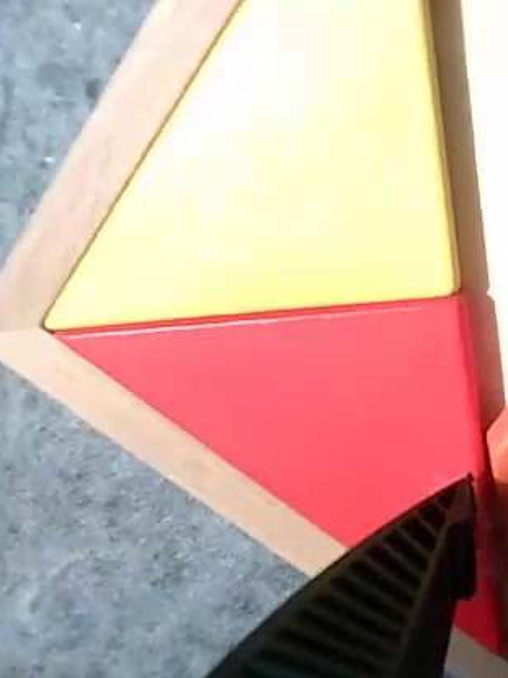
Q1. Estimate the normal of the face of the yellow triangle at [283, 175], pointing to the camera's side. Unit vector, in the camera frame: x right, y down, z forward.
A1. [-0.38, 0.22, -0.90]

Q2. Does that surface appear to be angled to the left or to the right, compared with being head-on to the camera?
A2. left

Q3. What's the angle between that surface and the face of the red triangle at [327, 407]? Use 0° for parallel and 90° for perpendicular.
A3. 3 degrees

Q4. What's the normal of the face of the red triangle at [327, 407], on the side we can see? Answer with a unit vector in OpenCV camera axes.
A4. [-0.36, 0.27, -0.89]

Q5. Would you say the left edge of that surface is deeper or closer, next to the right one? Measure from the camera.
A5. deeper

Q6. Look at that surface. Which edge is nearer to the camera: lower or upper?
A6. upper

